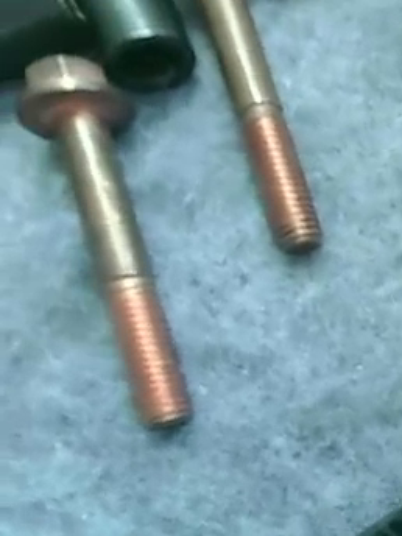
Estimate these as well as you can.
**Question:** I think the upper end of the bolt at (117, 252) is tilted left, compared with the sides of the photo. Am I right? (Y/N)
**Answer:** Y

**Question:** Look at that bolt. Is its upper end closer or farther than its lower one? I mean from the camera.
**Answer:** farther

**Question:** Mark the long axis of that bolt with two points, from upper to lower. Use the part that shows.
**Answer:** (61, 55) and (170, 426)

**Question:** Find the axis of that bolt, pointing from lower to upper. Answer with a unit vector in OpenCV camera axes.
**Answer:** (-0.23, -0.92, 0.30)

